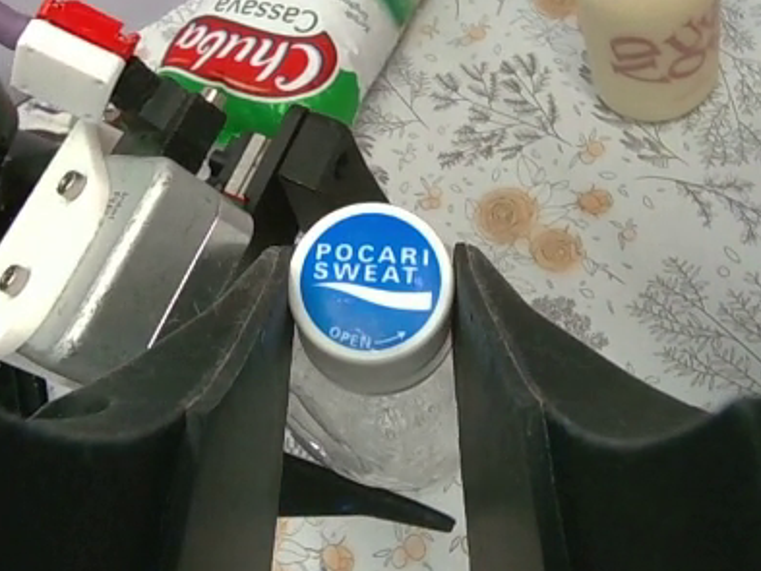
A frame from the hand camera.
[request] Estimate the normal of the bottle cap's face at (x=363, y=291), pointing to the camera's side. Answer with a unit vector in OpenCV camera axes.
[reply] x=-0.06, y=-0.29, z=-0.96
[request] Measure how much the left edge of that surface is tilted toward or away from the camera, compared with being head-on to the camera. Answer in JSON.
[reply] {"direction": "away", "degrees": 5}
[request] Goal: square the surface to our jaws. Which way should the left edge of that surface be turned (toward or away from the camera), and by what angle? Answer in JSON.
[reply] {"turn": "toward", "degrees": 3}
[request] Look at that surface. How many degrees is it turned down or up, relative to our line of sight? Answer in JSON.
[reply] {"direction": "up", "degrees": 17}
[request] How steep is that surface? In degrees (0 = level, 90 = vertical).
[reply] 18 degrees
